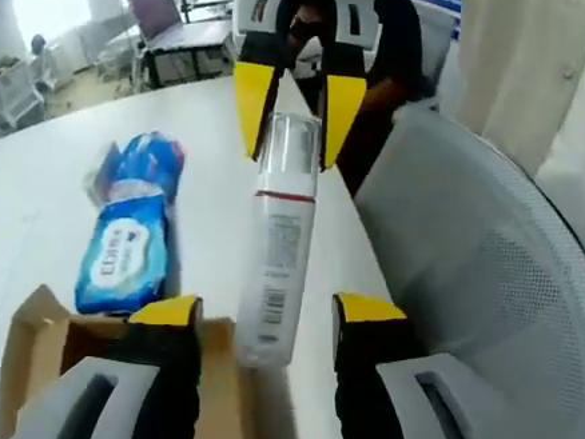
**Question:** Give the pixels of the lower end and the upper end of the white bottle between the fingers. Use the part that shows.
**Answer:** (x=262, y=368) and (x=292, y=114)

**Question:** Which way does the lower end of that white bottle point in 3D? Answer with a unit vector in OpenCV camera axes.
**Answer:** (-0.10, 0.99, -0.11)

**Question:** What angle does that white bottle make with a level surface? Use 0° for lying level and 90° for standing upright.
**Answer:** 32 degrees

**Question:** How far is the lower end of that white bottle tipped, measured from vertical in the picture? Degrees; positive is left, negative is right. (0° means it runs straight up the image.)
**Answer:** 7

